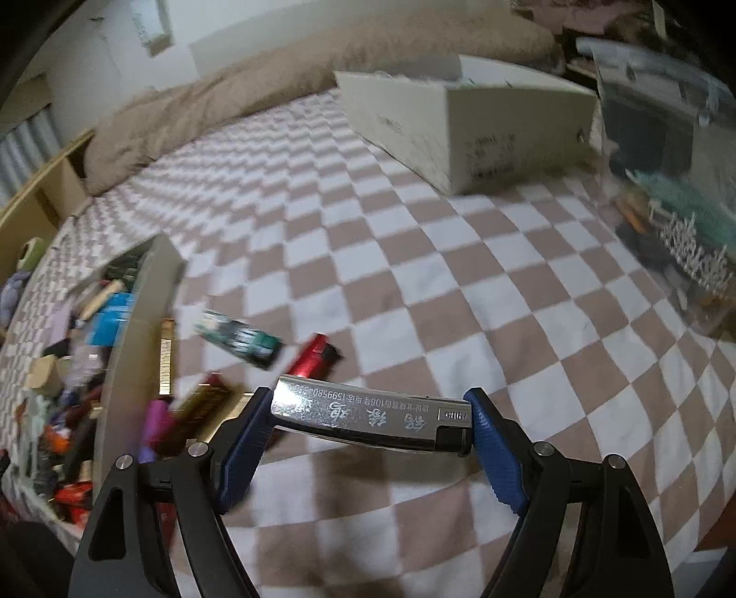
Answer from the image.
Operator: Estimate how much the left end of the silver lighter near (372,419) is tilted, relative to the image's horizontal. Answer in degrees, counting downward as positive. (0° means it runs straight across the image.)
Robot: -9
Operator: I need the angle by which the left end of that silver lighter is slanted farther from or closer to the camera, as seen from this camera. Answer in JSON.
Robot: {"direction": "farther", "degrees": 4}
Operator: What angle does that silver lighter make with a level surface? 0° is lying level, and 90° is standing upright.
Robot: 8 degrees
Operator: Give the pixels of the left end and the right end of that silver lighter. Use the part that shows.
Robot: (271,399) and (473,429)
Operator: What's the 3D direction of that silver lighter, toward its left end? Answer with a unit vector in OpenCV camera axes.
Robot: [-0.98, -0.12, 0.13]
